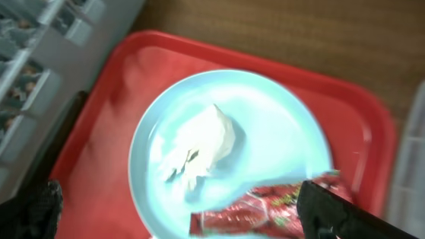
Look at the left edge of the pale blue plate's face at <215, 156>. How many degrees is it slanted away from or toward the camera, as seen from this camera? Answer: 4° away from the camera.
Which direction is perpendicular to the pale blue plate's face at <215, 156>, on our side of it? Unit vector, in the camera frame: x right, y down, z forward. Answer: x=-0.08, y=-0.17, z=-0.98
